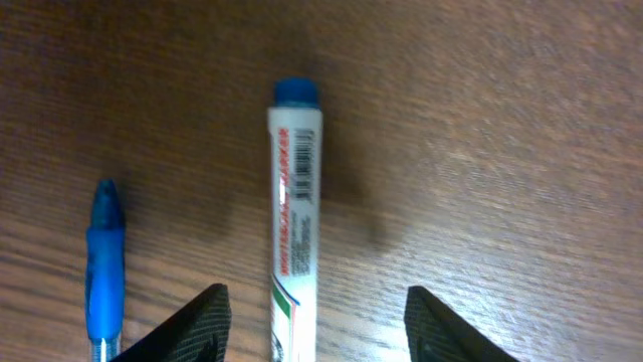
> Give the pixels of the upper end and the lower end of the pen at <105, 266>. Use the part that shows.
<106, 179> and <104, 361>
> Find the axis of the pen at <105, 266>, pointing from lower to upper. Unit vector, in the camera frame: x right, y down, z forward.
(0.09, -0.99, -0.12)
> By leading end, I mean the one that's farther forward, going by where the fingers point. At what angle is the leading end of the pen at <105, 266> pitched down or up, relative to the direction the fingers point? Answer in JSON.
{"direction": "up", "degrees": 72}
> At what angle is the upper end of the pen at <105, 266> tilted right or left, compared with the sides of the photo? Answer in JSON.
{"direction": "right", "degrees": 1}
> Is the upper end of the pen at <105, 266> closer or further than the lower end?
Closer
